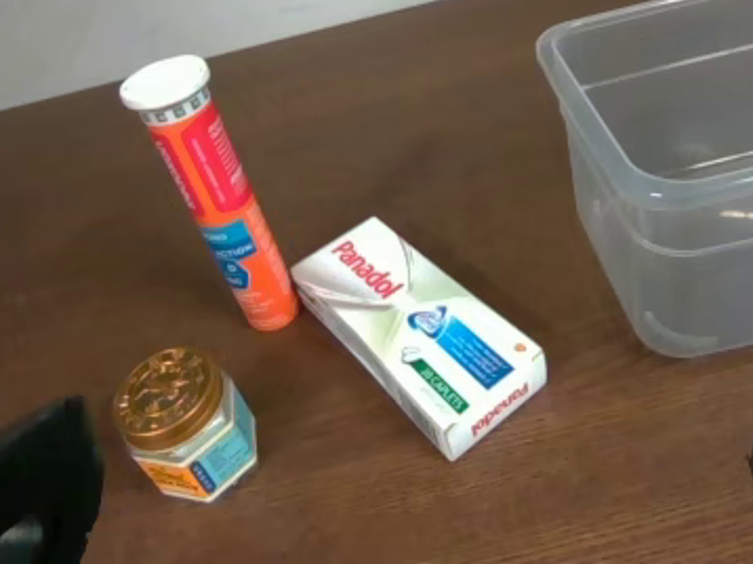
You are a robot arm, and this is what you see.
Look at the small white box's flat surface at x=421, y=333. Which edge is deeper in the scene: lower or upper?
Upper.
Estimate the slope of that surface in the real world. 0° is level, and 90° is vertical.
2 degrees.
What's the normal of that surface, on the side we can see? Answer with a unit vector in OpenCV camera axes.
(-0.22, -0.67, -0.71)
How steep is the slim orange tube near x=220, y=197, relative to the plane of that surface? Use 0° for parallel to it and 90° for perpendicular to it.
88 degrees.
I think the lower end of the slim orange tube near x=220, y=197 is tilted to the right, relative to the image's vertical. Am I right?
Yes.
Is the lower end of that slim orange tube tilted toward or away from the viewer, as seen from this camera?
Away.
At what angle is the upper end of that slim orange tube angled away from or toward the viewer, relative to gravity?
3 degrees toward.
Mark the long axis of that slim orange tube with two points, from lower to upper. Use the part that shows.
x=284, y=325 and x=153, y=63
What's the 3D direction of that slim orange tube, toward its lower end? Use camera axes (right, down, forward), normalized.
(0.22, 0.65, 0.73)
